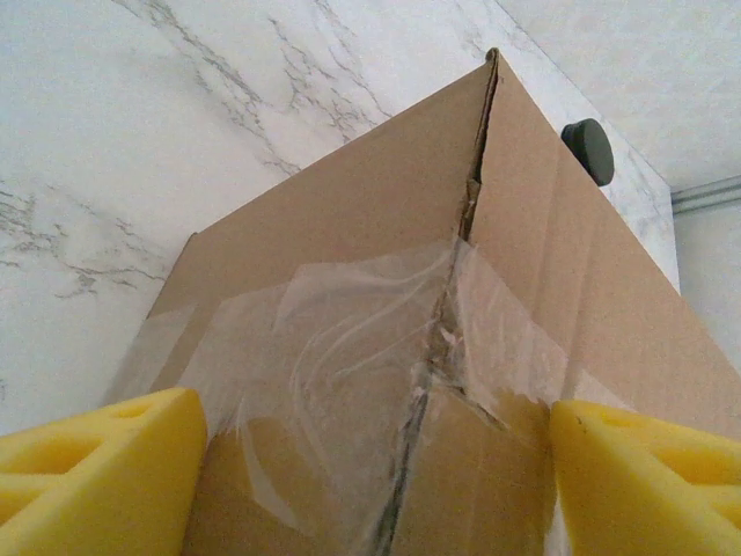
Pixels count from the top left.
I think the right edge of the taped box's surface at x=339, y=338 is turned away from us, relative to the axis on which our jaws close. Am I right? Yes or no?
no
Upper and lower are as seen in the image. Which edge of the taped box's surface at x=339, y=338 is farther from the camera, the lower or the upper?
the upper edge
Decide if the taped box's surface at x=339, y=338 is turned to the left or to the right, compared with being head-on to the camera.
to the left
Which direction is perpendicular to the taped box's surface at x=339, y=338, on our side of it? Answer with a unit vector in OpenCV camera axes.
(-0.67, -0.48, -0.56)
